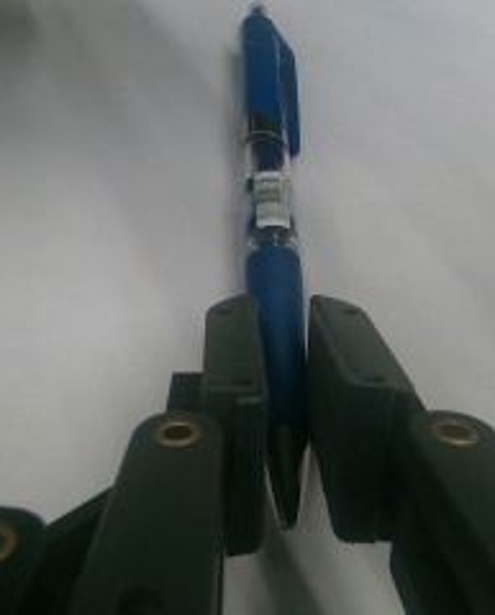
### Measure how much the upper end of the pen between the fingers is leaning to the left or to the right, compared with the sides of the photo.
3 deg to the left

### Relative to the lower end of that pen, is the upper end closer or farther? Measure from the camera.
farther

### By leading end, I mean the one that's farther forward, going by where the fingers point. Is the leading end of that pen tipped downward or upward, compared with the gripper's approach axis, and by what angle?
40 deg upward

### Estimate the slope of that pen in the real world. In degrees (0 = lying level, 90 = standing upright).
1 deg

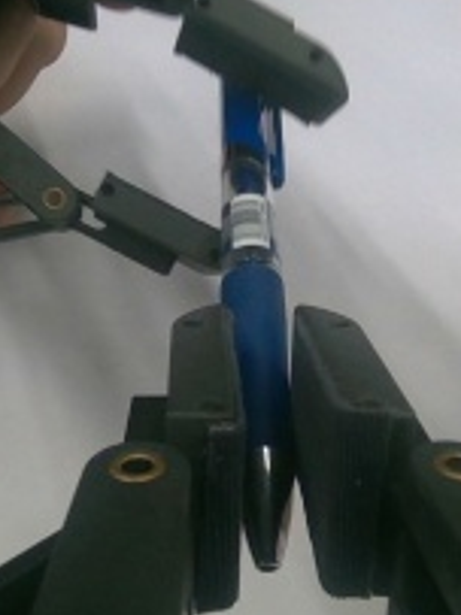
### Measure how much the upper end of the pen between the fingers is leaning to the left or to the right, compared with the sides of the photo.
5 deg to the left

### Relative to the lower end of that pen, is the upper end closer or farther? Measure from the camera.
farther

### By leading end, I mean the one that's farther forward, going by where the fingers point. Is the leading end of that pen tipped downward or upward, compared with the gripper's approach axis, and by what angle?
32 deg upward

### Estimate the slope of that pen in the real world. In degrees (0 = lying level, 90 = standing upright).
2 deg

